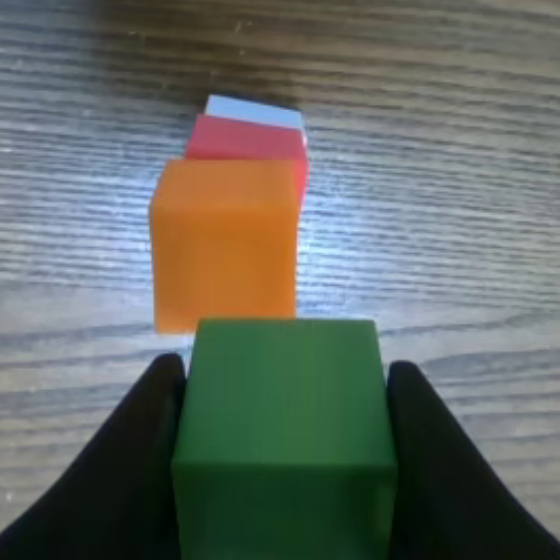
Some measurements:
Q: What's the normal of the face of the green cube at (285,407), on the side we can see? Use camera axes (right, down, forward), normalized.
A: [0.03, -0.78, -0.62]
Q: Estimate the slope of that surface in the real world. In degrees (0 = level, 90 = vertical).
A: 78 degrees
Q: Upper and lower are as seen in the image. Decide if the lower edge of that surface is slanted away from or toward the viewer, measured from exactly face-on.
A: Toward
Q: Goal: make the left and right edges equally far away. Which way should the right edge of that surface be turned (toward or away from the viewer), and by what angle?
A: Turn it toward the viewer by 3 degrees
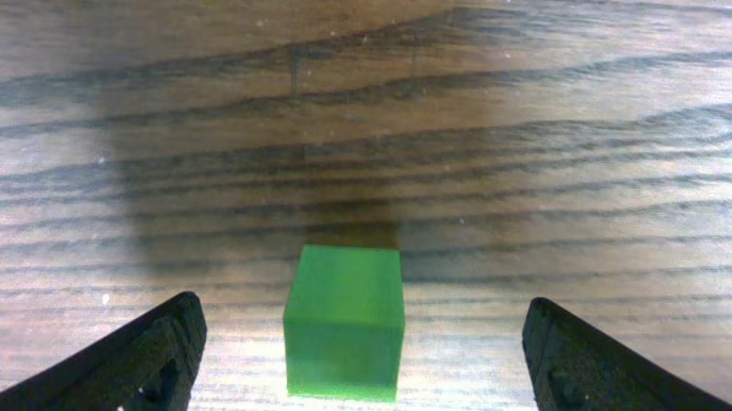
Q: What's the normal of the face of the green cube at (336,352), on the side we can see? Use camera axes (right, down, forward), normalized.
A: [-0.04, 0.39, -0.92]
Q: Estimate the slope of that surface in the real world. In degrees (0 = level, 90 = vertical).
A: 5 degrees
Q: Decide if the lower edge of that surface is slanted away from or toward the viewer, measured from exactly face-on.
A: Away
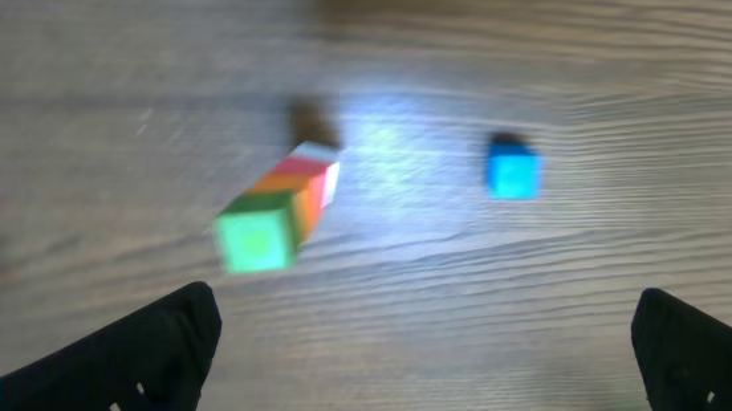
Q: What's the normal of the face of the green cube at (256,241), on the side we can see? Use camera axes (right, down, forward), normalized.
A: [-0.10, 0.28, -0.95]
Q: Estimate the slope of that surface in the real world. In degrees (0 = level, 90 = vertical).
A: 5 degrees
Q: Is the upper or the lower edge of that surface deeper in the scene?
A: Lower
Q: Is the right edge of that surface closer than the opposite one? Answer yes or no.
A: Yes
